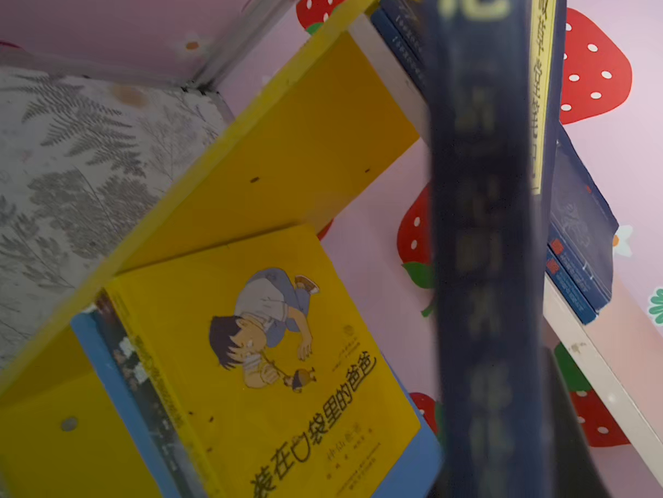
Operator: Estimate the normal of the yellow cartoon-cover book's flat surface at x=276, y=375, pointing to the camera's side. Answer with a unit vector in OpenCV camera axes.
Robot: [0.52, -0.50, -0.69]
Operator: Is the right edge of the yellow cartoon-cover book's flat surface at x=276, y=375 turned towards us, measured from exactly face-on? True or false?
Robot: false
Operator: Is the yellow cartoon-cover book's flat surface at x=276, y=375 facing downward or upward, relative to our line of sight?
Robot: upward
